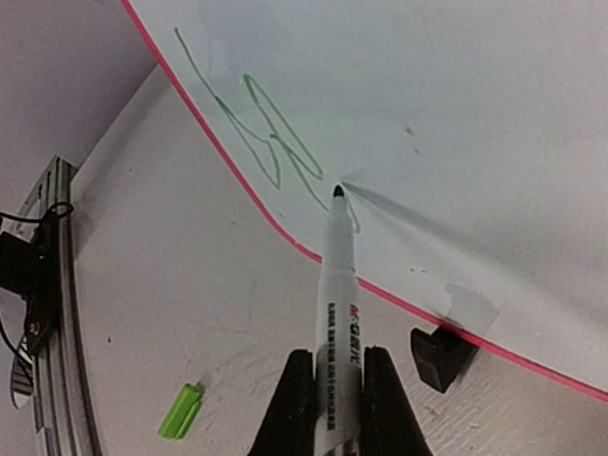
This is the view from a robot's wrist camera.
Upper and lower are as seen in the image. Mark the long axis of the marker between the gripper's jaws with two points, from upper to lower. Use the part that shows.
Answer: (339, 186) and (338, 455)
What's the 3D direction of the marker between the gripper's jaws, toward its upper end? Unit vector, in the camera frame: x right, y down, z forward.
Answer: x=0.06, y=-0.64, z=0.76
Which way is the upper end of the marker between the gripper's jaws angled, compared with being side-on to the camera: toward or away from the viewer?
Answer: away from the viewer
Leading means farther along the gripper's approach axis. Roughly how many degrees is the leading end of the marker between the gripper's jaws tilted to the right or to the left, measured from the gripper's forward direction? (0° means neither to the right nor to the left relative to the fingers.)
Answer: 0°
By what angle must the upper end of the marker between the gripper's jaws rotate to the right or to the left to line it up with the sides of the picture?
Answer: 0°
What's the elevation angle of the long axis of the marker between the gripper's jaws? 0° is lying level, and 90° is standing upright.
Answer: 18°
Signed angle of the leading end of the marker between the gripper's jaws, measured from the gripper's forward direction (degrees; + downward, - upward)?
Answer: -1
